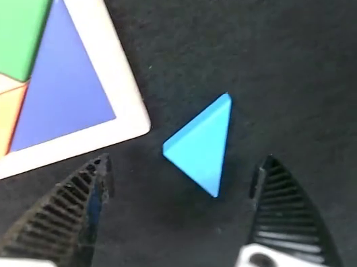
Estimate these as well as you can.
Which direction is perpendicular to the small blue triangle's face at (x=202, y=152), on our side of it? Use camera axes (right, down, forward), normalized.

(0.04, 0.47, -0.88)

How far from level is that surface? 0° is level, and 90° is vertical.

0°.

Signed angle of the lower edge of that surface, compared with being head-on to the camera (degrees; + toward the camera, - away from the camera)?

-32

